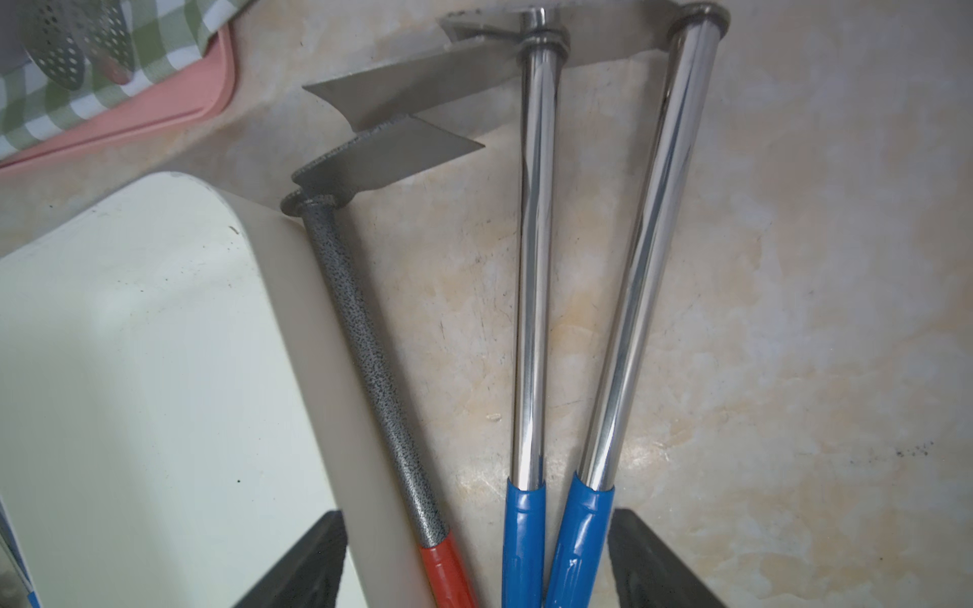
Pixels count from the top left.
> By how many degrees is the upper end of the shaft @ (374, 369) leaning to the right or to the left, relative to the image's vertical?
Left by 20°
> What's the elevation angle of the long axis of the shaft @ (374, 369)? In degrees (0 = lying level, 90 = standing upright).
3°
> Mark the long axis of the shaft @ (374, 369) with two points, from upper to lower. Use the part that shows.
(312, 198) and (438, 545)
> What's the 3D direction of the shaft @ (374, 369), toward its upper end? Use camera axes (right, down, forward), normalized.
(-0.33, -0.94, -0.06)
